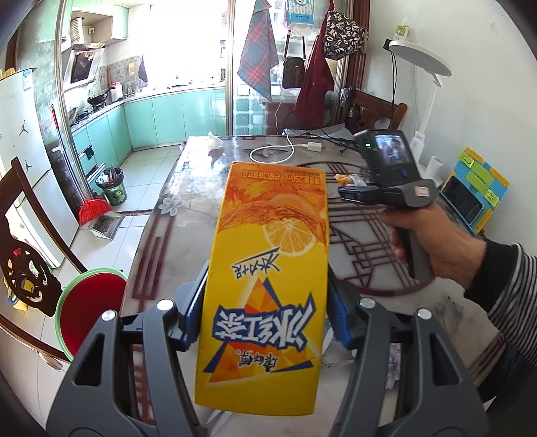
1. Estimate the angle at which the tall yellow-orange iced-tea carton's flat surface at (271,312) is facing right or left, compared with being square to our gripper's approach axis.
0°
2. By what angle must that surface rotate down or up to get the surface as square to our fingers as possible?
turn it 45° down
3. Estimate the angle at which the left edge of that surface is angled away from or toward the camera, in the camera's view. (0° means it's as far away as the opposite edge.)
2° toward
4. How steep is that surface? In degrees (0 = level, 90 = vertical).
20°
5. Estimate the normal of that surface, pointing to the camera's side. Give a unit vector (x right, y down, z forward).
x=0.01, y=-0.47, z=-0.88
